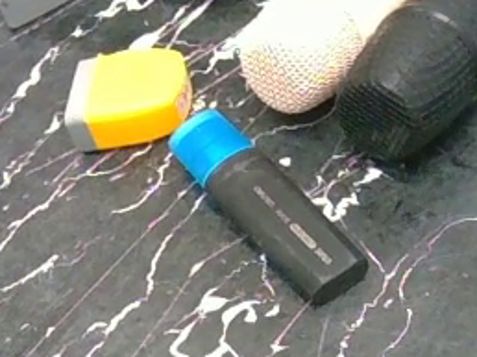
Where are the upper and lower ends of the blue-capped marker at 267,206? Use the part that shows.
184,122 and 349,290

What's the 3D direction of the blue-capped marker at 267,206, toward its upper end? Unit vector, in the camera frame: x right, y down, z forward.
[-0.56, -0.55, 0.62]

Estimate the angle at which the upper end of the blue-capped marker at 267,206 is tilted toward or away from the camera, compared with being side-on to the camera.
Away from the camera by 36°.

